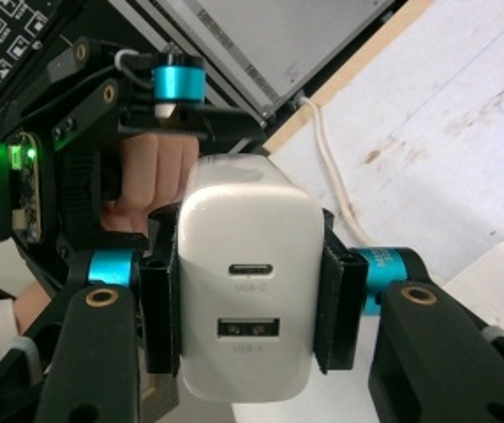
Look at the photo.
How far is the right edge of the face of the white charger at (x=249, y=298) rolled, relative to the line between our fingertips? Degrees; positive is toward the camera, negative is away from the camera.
0
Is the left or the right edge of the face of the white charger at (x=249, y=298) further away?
Right.
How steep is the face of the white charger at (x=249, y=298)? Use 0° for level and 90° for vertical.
75°.
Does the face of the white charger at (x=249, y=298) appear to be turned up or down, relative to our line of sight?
Down.
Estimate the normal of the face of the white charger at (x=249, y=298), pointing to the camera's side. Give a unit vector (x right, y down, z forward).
x=0.15, y=0.23, z=-0.96
